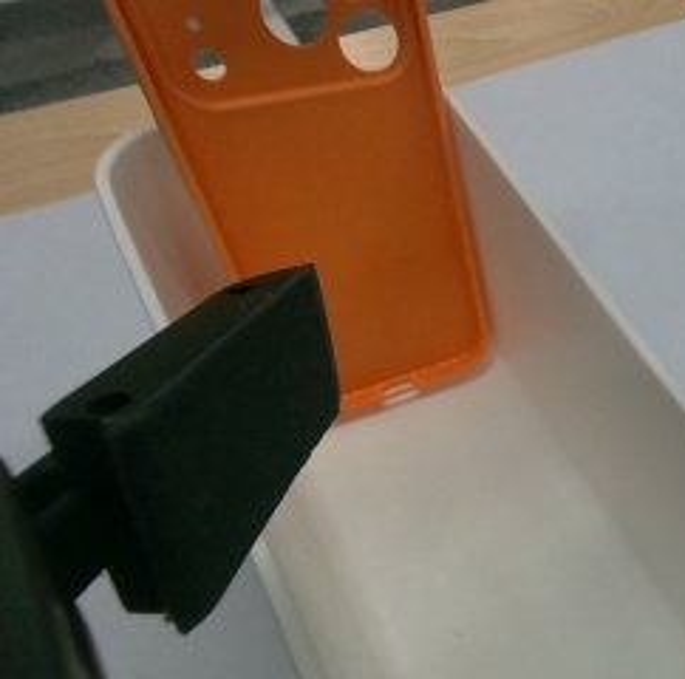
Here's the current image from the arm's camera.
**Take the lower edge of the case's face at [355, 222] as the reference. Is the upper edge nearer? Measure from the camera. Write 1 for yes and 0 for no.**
1

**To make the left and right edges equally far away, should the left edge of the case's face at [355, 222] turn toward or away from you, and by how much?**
Turn it 5 degrees away from me.

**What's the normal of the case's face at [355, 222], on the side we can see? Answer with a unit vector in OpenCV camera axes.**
(0.08, 0.48, -0.87)

